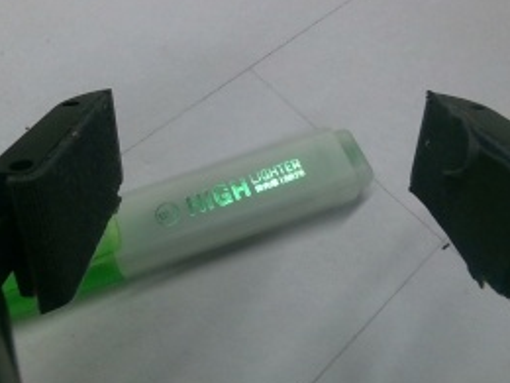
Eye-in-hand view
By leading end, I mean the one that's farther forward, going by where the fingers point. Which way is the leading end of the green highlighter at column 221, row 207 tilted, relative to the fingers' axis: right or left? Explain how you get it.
Ends: right column 365, row 154; left column 68, row 263
Axis, left to right (right, down, forward): [0.92, -0.34, 0.18]
Fingers: [-0.03, -0.37, 0.93]
Result: Right
